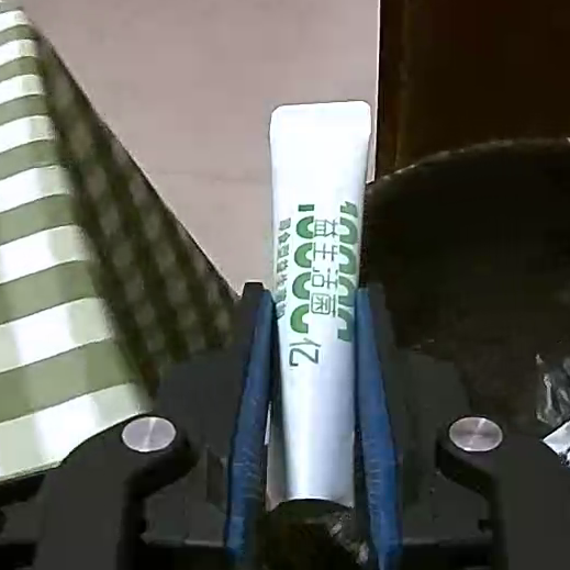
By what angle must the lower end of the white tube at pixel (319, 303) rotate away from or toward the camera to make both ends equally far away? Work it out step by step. Ends: lower (315, 505); upper (323, 100)
Axis, upper to lower (right, down, forward): [-0.05, 0.87, -0.49]
Result: Turn it 31° away from the camera
